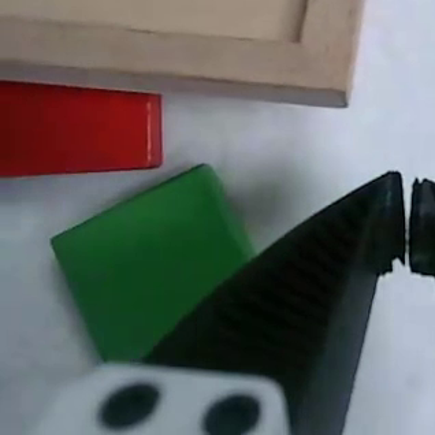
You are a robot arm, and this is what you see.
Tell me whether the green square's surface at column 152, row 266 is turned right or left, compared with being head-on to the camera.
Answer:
left
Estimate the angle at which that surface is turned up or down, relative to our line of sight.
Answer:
down by 5°
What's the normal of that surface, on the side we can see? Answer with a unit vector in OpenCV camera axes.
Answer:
[-0.25, 0.01, -0.97]
